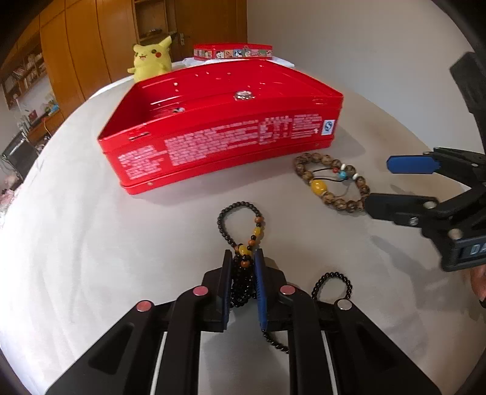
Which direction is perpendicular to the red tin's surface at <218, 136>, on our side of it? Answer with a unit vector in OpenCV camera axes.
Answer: x=0.32, y=0.71, z=-0.63
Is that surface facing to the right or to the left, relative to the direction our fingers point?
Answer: To the right.
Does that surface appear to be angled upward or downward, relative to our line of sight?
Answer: Downward.
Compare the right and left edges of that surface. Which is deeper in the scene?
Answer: The right edge.
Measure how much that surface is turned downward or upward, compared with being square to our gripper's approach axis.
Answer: 36° downward.
